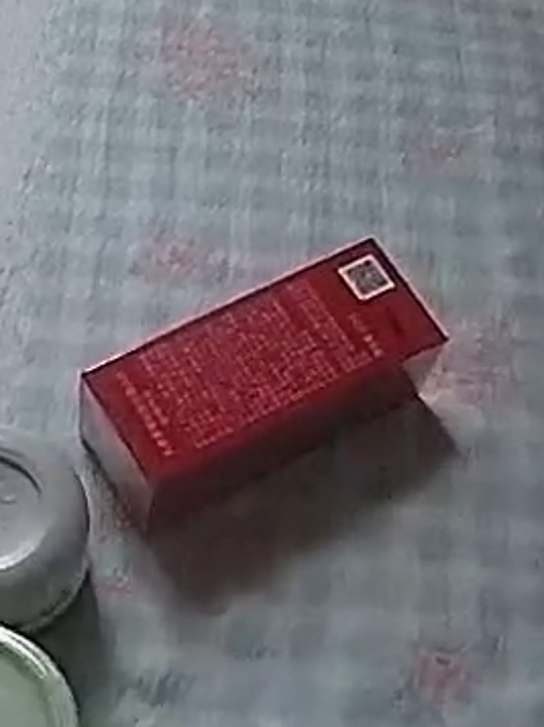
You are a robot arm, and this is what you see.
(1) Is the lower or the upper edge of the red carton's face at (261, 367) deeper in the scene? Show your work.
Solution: Normal (right, down, forward): [0.15, -0.47, -0.87]
Result: Upper
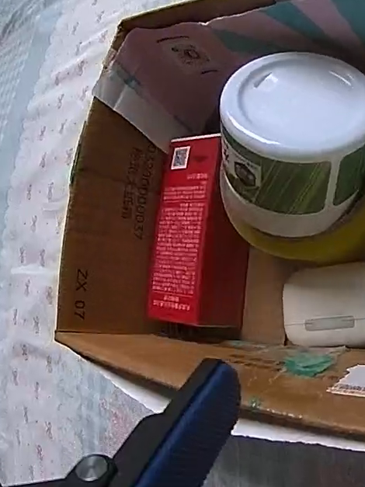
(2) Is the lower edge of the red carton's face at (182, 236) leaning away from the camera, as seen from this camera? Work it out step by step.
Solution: Normal (right, down, forward): [-0.66, -0.15, -0.73]
Result: Nope
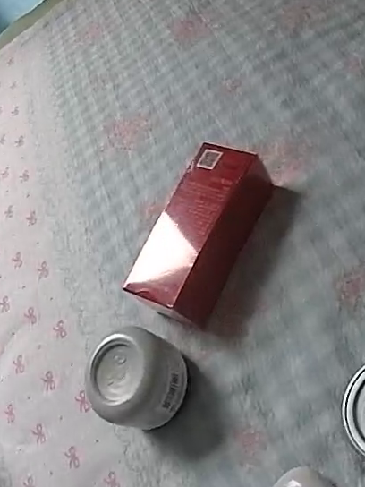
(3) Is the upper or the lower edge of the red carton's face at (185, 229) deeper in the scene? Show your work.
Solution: Normal (right, down, forward): [-0.45, -0.41, -0.79]
Result: Upper
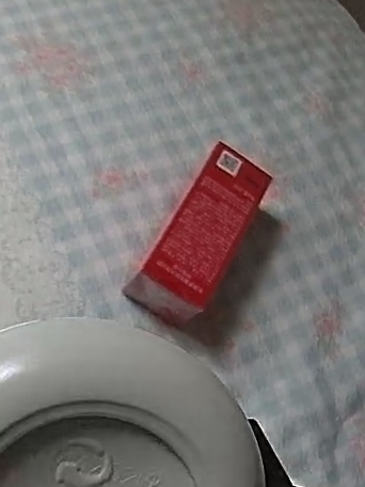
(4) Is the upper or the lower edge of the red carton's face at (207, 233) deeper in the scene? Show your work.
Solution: Normal (right, down, forward): [0.35, -0.36, -0.86]
Result: Upper
